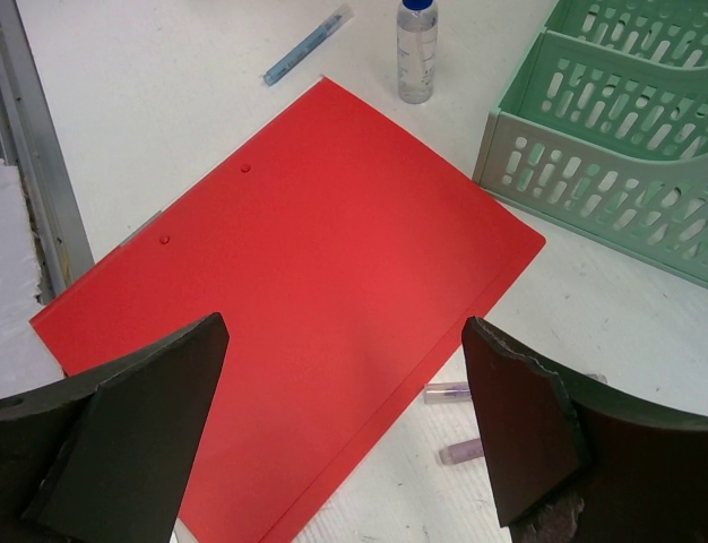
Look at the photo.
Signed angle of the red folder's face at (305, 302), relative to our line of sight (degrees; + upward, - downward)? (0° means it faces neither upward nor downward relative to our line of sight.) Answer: 17
